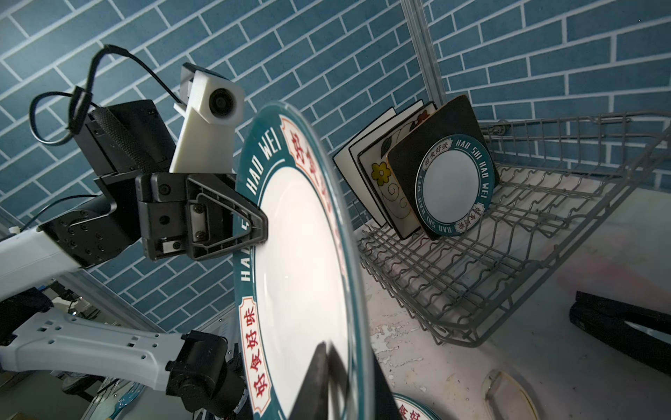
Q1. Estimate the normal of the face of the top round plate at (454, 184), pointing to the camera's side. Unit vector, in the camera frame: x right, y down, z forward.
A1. x=0.16, y=0.18, z=-0.97

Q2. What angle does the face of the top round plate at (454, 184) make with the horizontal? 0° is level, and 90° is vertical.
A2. 79°

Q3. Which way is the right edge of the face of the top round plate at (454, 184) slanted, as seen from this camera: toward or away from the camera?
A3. away

